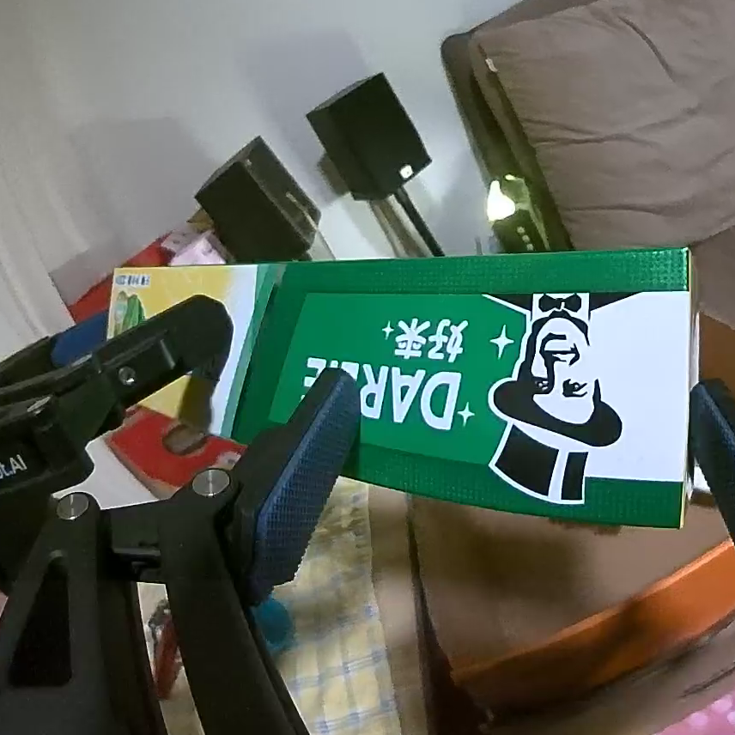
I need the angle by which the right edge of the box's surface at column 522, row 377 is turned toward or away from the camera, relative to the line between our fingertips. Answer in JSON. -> {"direction": "toward", "degrees": 18}
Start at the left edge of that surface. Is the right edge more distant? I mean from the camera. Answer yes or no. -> no
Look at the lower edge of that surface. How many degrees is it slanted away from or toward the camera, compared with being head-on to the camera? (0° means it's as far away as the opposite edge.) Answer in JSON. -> {"direction": "toward", "degrees": 4}
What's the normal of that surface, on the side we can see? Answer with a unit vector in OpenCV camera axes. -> x=-0.57, y=-0.10, z=-0.82
